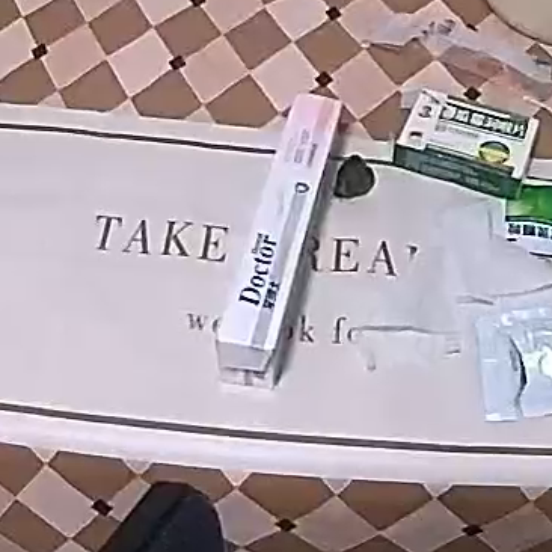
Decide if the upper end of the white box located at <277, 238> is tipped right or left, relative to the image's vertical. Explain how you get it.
Ends: upper <321, 94>; lower <239, 382>
Result: right
